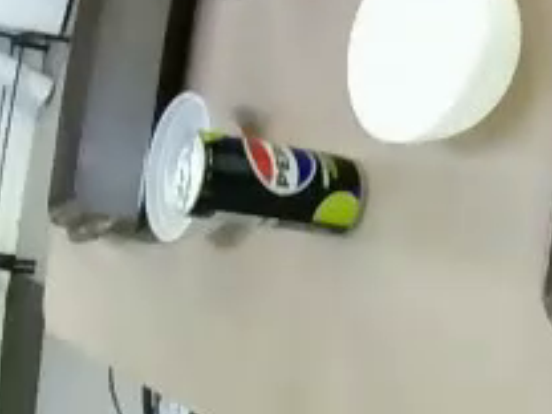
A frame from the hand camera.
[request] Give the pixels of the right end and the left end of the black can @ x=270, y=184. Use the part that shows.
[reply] x=364, y=203 and x=175, y=166
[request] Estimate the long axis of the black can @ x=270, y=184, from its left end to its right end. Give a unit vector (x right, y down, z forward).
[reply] [0.87, 0.16, 0.46]
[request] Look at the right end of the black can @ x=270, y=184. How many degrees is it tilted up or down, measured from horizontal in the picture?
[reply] down by 11°
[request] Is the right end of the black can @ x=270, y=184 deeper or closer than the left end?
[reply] deeper
